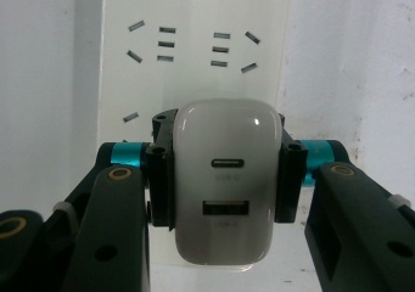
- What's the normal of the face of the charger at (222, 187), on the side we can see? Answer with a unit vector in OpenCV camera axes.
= [0.03, 0.19, -0.98]
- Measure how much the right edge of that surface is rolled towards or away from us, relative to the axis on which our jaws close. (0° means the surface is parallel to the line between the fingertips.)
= towards by 2°
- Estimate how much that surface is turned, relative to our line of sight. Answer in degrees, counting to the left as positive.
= -5
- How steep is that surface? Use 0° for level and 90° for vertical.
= 3°
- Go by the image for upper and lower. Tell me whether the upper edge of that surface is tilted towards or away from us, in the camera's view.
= towards
